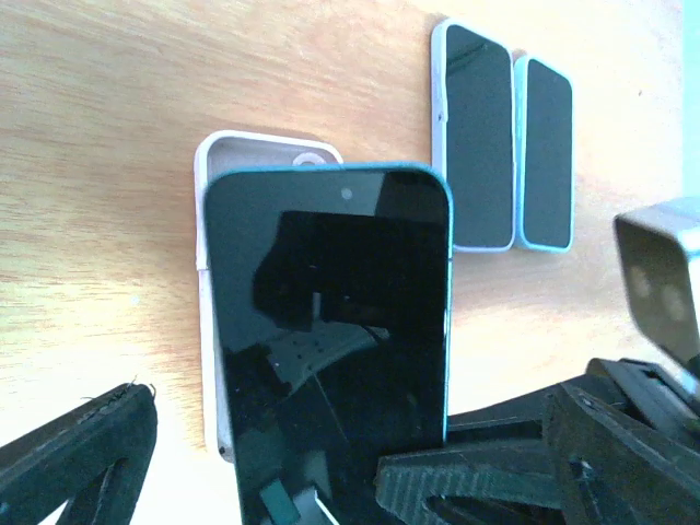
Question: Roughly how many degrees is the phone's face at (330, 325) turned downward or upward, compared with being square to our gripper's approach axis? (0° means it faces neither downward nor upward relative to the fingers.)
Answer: 11 degrees up

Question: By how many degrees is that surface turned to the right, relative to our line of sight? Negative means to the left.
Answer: -7

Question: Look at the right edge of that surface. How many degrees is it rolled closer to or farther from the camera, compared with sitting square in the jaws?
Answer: 4 degrees closer

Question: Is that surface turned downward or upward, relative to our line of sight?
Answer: Down

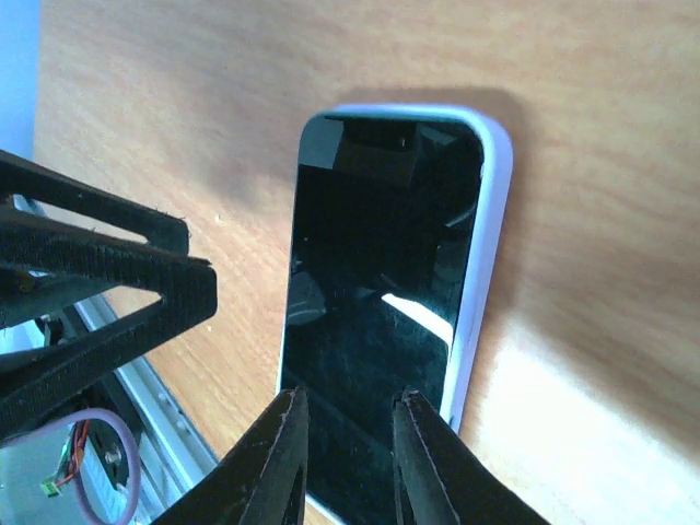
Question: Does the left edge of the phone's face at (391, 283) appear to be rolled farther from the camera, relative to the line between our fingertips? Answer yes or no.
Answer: Yes

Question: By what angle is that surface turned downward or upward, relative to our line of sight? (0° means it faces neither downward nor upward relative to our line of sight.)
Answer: 10 degrees down

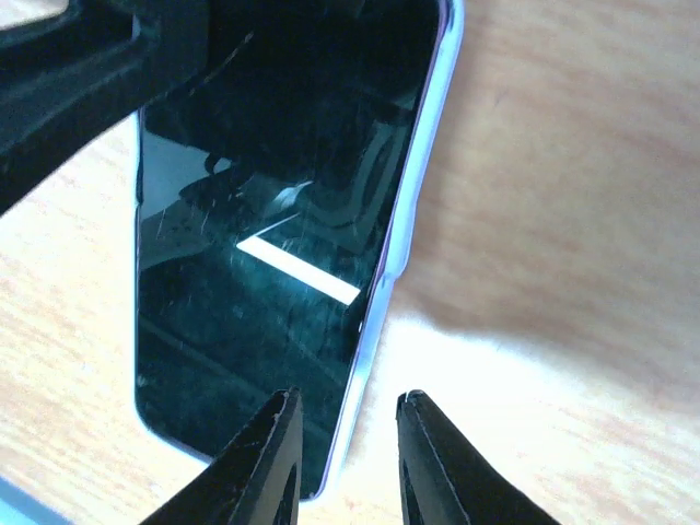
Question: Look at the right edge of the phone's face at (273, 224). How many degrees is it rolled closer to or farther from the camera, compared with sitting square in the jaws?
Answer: 16 degrees closer

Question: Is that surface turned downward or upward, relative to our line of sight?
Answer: Down

